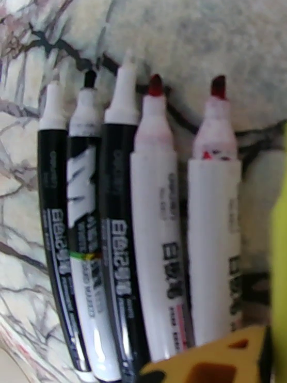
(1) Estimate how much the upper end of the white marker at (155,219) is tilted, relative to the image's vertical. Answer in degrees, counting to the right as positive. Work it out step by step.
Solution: Ends: upper (159,75); lower (171,360)
Result: -2
